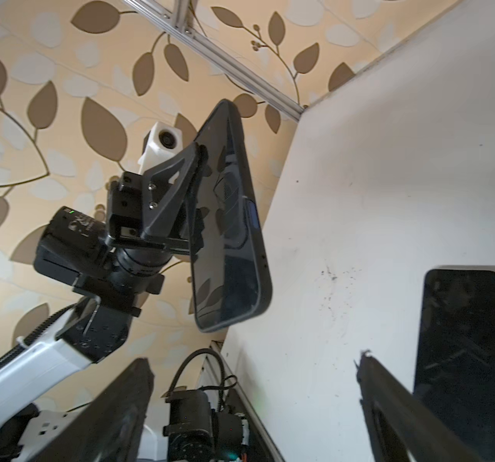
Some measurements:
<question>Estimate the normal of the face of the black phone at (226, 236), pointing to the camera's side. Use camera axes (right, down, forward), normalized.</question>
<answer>[-0.79, -0.13, -0.60]</answer>
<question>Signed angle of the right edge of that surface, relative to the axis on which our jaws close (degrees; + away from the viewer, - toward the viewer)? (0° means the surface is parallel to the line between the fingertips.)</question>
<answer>-51</answer>
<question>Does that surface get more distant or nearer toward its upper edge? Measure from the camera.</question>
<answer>more distant</answer>
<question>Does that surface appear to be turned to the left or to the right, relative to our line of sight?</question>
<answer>left</answer>
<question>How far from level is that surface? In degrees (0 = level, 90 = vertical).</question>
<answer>21 degrees</answer>
